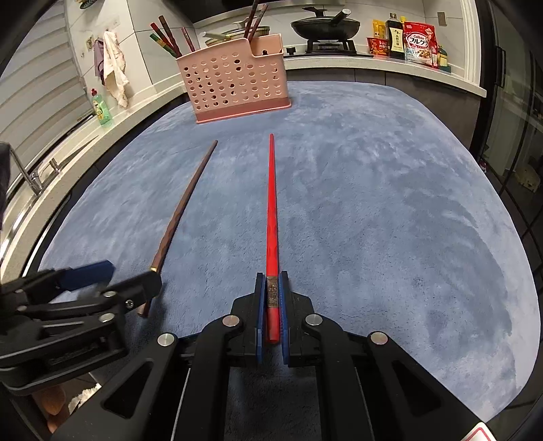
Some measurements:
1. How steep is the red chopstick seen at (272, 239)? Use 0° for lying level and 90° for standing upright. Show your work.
Ends: upper (271, 134); lower (272, 343)
Axis, lower to upper (right, down, forward): (0.00, -0.72, 0.69)
Up: (-0.16, -0.65, -0.74)
Result: 2°
